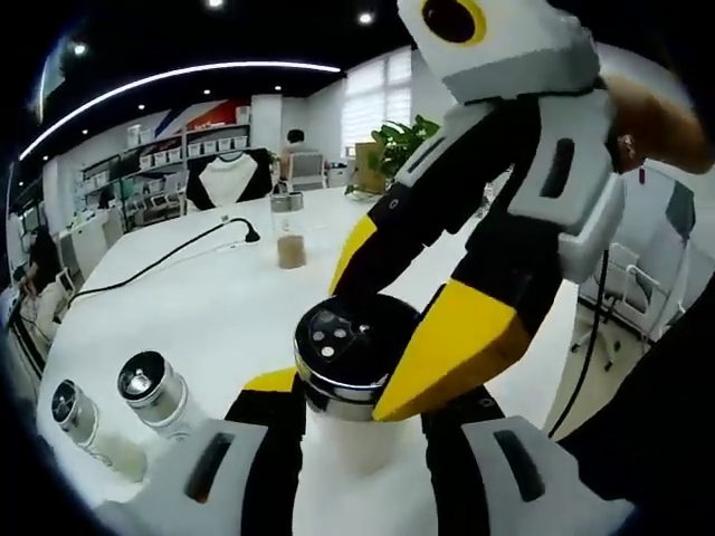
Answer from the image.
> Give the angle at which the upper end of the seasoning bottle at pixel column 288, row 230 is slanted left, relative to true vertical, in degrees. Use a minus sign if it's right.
2
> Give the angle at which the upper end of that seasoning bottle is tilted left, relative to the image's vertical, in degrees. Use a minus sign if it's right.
7
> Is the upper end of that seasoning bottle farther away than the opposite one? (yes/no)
No.
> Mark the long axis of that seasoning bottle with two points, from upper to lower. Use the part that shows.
column 284, row 193 and column 294, row 268
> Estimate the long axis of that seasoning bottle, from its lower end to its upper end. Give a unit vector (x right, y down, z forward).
(-0.02, -0.89, -0.46)
